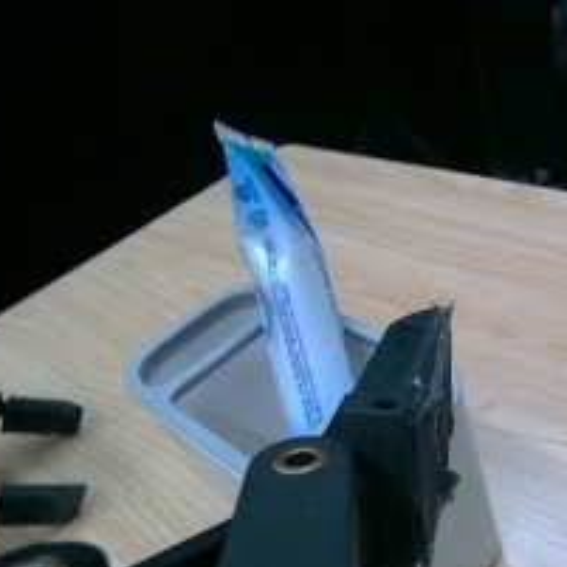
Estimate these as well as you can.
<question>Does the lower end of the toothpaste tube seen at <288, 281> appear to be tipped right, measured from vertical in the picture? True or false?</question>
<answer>true</answer>
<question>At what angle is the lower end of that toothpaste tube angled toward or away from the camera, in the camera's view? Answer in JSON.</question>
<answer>{"direction": "none", "degrees": 0}</answer>
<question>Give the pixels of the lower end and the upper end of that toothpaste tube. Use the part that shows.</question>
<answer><332, 429> and <242, 121></answer>
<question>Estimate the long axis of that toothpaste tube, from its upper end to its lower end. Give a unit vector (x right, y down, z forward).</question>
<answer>[0.26, 0.97, 0.01]</answer>
